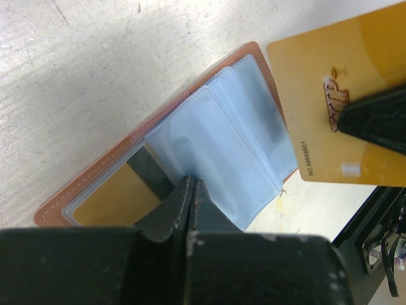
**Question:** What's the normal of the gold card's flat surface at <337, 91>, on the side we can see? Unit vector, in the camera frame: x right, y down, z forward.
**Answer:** (-0.51, 0.59, -0.63)

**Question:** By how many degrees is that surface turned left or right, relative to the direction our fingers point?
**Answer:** Left by 30 degrees

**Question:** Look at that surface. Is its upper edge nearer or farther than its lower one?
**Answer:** Nearer

